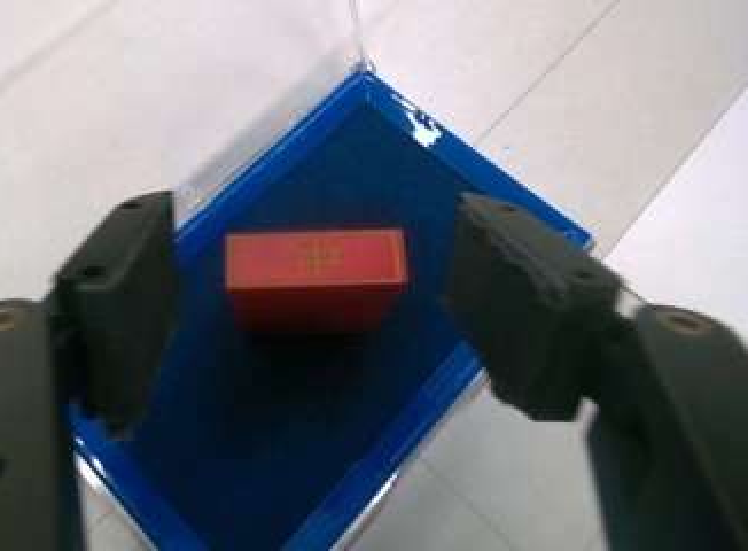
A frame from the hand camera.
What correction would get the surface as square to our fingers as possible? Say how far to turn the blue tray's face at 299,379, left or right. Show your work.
Normal (right, down, forward): [0.15, -0.33, -0.93]
Fingers: [-0.18, -0.30, 0.94]
Result: Turn it 2° right
